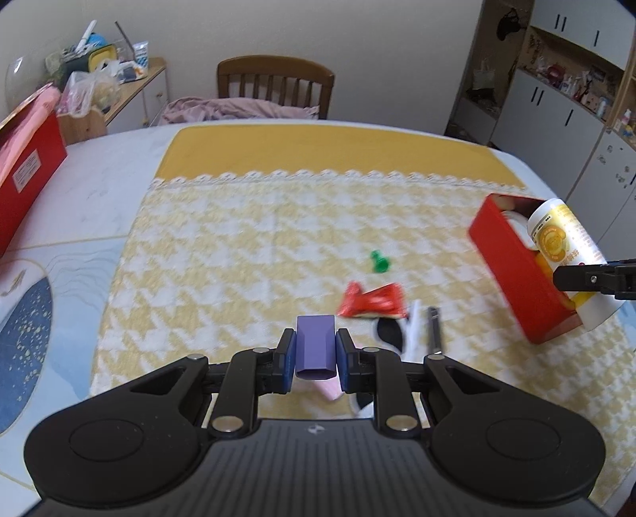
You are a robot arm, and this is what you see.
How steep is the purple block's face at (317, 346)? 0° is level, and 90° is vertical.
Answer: 16 degrees
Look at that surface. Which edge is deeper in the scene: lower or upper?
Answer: Upper
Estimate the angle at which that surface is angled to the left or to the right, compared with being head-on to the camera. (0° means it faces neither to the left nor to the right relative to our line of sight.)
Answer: 6 degrees left
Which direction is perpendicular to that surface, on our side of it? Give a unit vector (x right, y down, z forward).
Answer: (-0.09, -0.79, -0.60)
